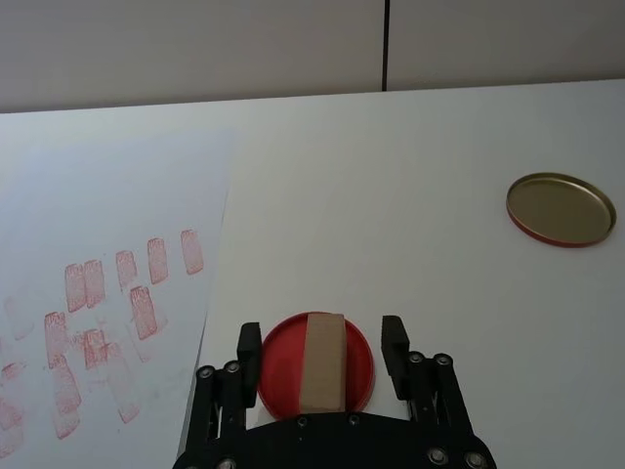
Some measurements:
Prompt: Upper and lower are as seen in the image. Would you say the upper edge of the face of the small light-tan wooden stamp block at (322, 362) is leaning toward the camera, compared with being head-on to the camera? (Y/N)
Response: N

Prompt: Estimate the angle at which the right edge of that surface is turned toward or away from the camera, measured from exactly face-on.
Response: 4° toward

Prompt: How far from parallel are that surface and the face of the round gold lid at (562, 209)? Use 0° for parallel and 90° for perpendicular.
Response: 4°

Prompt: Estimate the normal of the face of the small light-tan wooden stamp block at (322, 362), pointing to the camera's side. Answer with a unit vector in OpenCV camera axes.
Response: (-0.09, -0.64, -0.76)

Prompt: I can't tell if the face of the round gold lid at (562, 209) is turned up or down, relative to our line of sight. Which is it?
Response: Up

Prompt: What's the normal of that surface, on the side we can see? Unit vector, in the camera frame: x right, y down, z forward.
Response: (-0.11, -0.59, -0.80)

